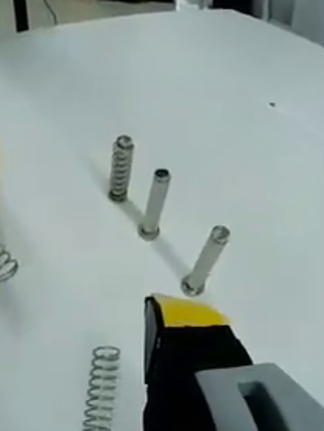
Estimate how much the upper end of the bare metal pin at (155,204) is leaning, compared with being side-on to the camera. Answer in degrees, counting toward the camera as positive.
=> 45
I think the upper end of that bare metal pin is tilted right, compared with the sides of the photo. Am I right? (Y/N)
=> Y
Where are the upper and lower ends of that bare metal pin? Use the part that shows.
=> (163,168) and (146,240)
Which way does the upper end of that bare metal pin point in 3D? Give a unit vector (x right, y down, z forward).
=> (0.19, -0.67, -0.72)
